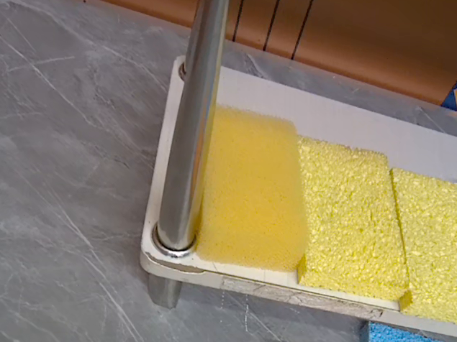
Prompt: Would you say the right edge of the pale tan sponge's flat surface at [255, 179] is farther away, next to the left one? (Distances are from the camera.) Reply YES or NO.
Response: YES

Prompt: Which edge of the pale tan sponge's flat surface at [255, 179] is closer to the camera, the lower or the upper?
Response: lower

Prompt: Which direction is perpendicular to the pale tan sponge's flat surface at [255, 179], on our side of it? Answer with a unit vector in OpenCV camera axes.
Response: [0.24, -0.70, -0.67]

